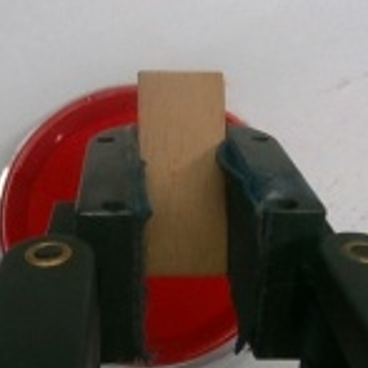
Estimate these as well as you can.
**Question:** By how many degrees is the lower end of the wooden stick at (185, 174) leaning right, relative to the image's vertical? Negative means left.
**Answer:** 6

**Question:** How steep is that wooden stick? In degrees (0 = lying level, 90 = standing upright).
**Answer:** 19°

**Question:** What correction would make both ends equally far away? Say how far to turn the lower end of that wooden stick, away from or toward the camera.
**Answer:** turn it 1° away from the camera

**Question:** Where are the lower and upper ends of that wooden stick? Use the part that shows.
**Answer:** (196, 278) and (172, 68)

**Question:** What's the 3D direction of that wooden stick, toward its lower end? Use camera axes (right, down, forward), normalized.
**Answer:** x=0.11, y=0.99, z=0.00

